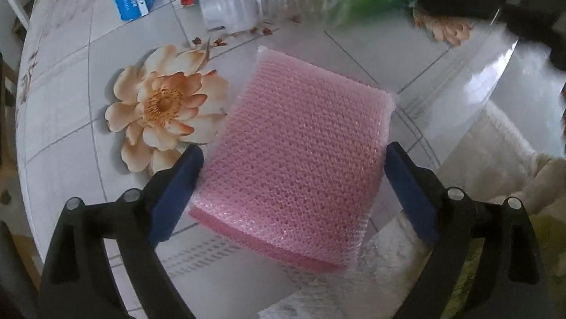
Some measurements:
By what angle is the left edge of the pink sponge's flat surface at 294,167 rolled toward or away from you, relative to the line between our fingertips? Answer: 3 degrees toward
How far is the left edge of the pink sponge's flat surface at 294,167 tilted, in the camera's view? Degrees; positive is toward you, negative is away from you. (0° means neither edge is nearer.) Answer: 4
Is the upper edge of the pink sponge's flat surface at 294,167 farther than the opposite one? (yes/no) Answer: yes
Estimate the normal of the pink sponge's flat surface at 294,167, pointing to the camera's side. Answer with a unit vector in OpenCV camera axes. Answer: x=0.02, y=-0.21, z=-0.98
